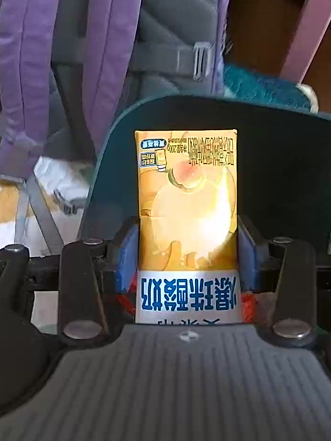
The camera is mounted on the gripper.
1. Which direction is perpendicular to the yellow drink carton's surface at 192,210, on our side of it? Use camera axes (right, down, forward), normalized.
x=-0.05, y=-0.08, z=-1.00
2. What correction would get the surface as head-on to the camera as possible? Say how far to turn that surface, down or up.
Turn it down by 6 deg
